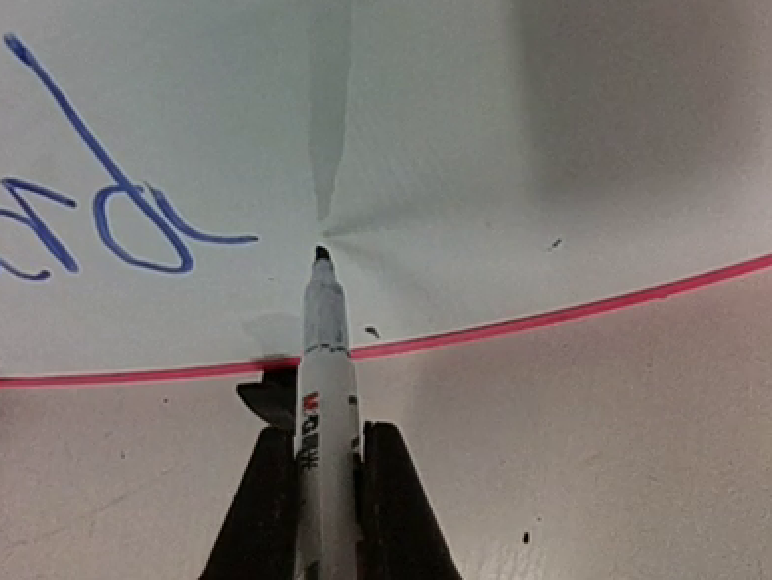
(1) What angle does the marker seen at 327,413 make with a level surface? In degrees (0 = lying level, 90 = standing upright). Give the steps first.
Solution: Ends: lower 331,579; upper 324,247
Axis, upper to lower (right, down, forward): [0.09, 0.47, -0.88]
Up: [-0.29, -0.16, -0.94]
Result: 47°.
